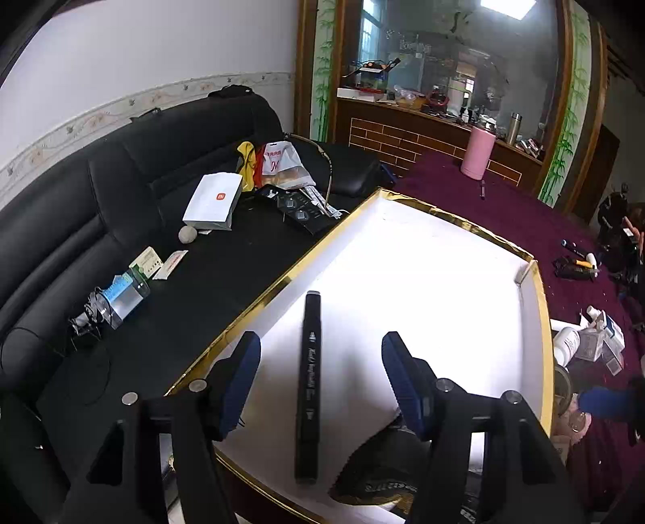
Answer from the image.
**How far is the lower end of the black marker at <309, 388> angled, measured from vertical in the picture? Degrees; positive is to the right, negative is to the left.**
-2

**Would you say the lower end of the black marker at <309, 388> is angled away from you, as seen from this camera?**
nope

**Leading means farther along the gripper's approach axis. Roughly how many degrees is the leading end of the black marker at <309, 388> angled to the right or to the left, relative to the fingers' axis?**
1 deg to the right

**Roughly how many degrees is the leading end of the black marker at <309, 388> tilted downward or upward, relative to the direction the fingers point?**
29 deg upward

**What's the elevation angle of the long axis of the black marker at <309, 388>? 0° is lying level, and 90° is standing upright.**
1 deg

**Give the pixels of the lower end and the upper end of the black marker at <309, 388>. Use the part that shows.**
<306, 482> and <314, 291>

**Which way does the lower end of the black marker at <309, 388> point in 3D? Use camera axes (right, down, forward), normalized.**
[-0.01, 0.68, -0.74]

